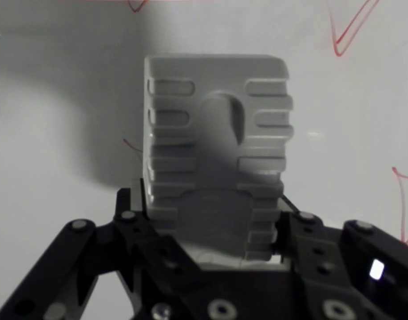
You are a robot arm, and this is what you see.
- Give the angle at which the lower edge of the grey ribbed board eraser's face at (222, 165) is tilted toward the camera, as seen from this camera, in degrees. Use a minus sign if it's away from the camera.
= -15
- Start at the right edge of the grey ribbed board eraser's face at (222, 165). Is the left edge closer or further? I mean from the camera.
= closer
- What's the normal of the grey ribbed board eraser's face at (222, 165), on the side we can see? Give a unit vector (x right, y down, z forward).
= (0.19, 0.23, -0.95)
